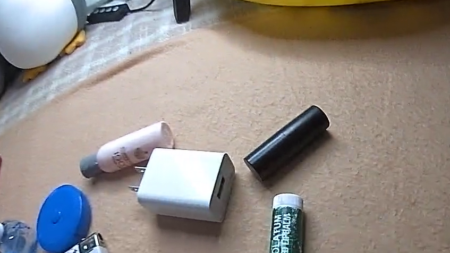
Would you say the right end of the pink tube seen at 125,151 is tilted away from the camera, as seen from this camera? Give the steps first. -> Ends: right 171,130; left 81,173
Axis, left to right (right, down, forward): [0.92, -0.33, -0.23]
Result: No
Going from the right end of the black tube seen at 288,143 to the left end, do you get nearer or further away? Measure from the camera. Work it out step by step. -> Ends: left 252,173; right 326,114
Axis, right to left (right, down, forward): [-0.78, 0.60, -0.16]
Result: Nearer
